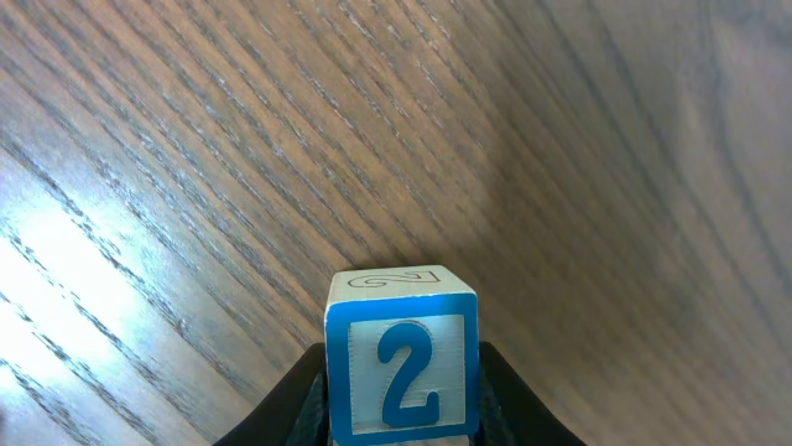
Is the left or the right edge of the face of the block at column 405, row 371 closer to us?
left
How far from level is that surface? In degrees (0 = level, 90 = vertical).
6 deg
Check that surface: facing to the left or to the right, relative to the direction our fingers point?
right
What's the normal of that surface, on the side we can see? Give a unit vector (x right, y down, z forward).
x=0.14, y=-0.01, z=-0.99
